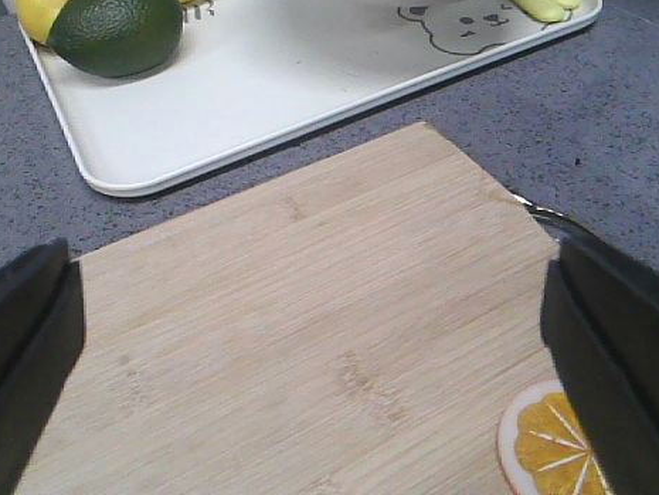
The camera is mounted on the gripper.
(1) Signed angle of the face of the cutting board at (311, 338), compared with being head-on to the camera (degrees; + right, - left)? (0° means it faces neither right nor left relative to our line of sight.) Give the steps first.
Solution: Normal (right, down, forward): x=-0.05, y=-0.68, z=-0.73
Result: -5
